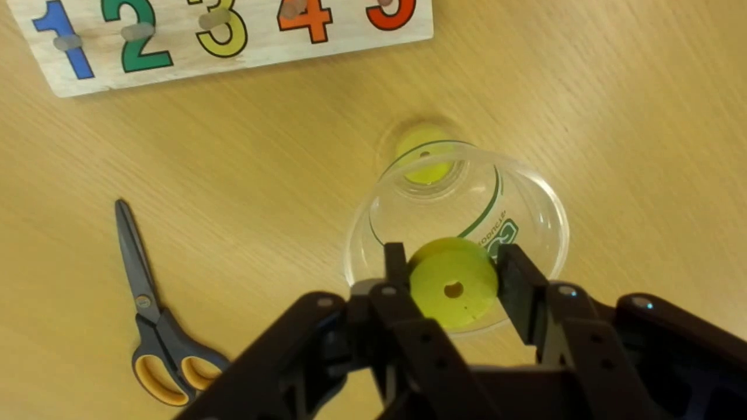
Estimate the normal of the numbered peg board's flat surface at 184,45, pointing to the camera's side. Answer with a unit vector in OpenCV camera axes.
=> [0.01, 0.48, -0.88]
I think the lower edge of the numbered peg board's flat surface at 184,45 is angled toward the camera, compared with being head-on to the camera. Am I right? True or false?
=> false
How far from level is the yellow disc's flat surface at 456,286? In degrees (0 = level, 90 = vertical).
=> 14°
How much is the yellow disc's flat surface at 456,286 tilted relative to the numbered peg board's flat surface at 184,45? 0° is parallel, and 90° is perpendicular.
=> 14°
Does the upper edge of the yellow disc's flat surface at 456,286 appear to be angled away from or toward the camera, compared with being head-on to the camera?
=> toward the camera
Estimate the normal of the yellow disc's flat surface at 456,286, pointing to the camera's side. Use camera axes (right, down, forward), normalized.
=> [0.07, 0.26, -0.96]
